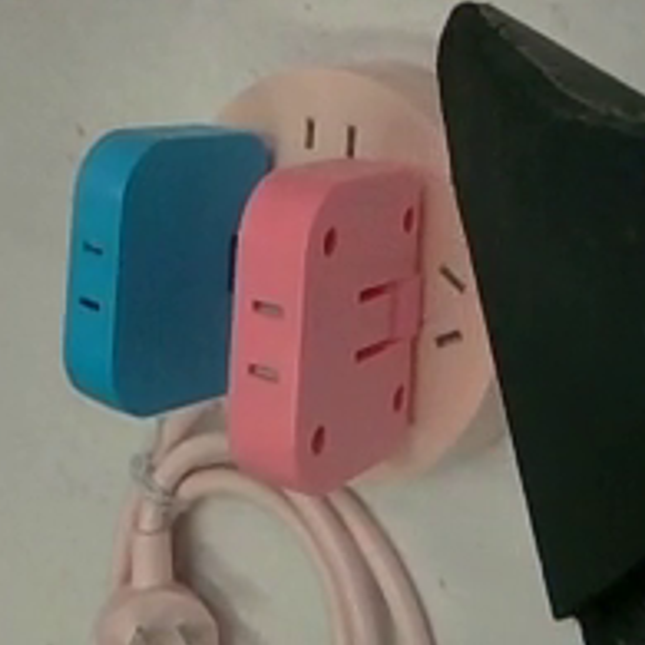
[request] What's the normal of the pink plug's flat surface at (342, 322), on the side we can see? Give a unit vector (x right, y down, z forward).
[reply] (0.85, 0.20, -0.48)
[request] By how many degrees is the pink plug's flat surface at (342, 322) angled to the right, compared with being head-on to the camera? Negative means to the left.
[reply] 61
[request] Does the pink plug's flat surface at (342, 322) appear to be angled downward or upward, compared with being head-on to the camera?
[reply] Down.
